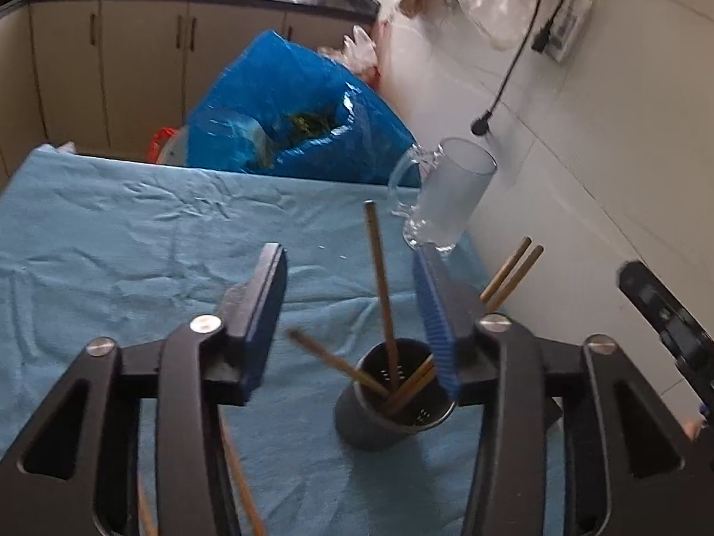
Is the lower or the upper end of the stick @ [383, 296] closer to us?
The upper end.
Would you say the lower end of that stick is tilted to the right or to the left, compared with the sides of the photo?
To the right.
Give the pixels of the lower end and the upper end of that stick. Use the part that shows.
[397, 391] and [369, 200]
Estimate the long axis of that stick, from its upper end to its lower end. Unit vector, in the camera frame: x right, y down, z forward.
(0.15, 0.89, 0.43)
